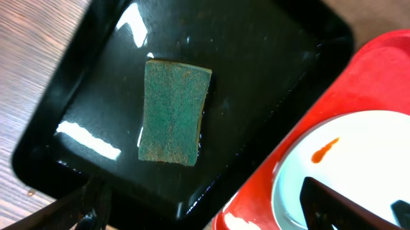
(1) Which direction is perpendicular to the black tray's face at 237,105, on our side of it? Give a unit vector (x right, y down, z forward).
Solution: x=0.04, y=0.29, z=-0.96
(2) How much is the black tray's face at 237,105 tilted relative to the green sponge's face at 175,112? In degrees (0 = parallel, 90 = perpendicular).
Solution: 2°
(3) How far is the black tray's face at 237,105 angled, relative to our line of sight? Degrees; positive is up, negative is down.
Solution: -15
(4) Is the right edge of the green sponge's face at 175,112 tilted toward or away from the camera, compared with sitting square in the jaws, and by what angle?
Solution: Away by 2°
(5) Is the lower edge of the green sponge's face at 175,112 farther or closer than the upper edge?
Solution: Farther
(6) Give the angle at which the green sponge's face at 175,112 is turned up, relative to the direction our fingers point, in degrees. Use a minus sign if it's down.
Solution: 8
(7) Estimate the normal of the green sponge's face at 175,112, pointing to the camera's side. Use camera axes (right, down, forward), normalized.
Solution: x=0.02, y=0.31, z=-0.95
